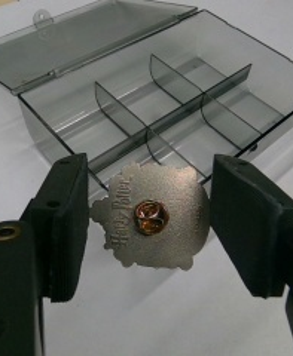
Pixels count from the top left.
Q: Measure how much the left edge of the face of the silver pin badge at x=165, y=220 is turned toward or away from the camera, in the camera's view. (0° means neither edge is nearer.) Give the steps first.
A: Normal (right, down, forward): [0.00, -0.04, -1.00]
Result: 4° toward
